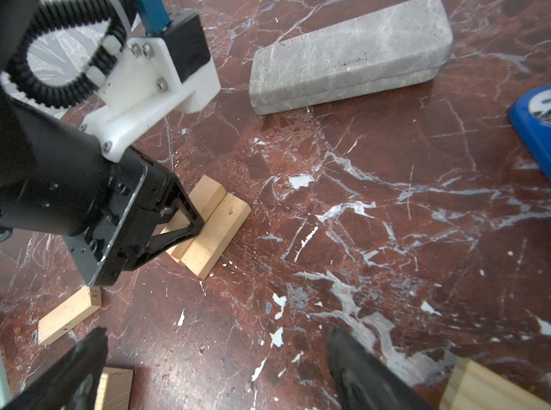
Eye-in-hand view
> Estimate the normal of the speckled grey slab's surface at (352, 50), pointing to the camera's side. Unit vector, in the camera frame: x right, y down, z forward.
x=-0.20, y=-0.42, z=-0.88
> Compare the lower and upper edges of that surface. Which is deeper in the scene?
upper
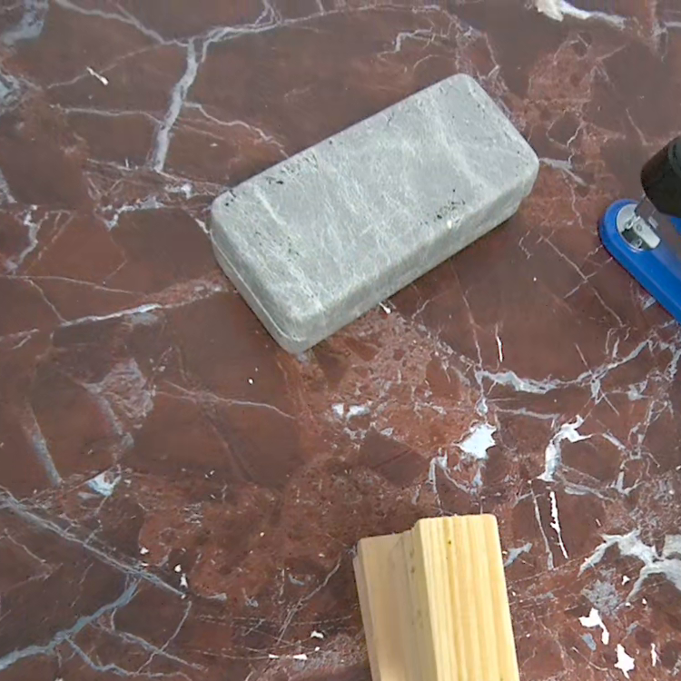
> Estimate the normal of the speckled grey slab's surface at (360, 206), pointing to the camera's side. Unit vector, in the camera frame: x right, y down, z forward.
x=0.11, y=-0.50, z=-0.86
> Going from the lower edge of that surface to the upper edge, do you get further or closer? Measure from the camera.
further
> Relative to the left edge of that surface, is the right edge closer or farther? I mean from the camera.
farther
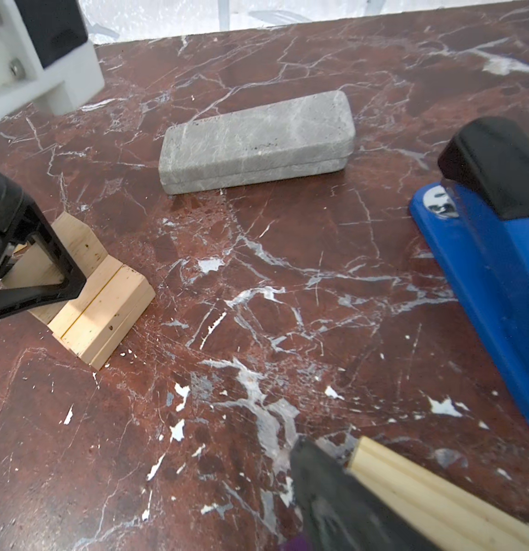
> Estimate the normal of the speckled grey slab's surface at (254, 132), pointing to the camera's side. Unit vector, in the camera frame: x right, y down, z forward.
x=-0.03, y=-0.54, z=-0.84
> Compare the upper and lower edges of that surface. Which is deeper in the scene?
upper
